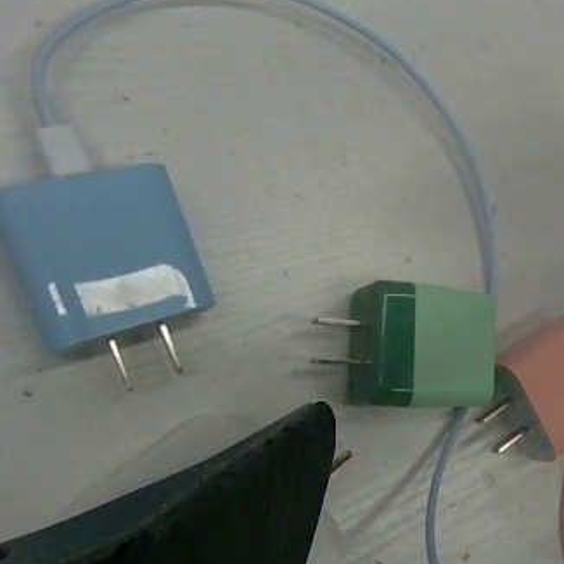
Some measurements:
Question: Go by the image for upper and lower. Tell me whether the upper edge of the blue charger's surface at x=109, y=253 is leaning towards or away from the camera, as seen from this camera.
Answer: Away

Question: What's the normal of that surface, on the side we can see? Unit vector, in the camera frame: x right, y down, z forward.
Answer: x=0.25, y=-0.16, z=-0.96

